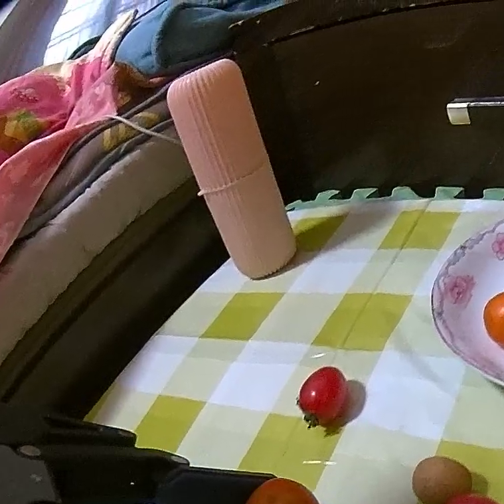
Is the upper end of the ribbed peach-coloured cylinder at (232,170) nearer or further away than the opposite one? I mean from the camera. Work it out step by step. Ends: upper (200,67); lower (271,273)
Axis, lower to upper (right, down, forward): (-0.37, -0.83, -0.42)
Result: Nearer
